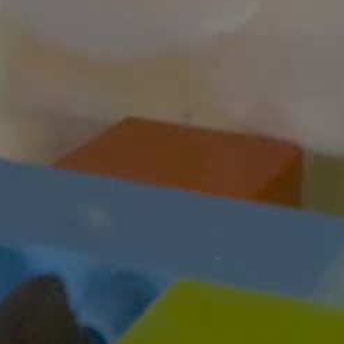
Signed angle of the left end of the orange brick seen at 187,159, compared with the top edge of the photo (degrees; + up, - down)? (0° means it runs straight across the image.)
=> 8
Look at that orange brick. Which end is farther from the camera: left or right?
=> left
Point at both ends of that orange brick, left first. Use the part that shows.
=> 60,141 and 306,176
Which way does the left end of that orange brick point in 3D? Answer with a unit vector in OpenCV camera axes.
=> x=-0.87, y=-0.17, z=0.46
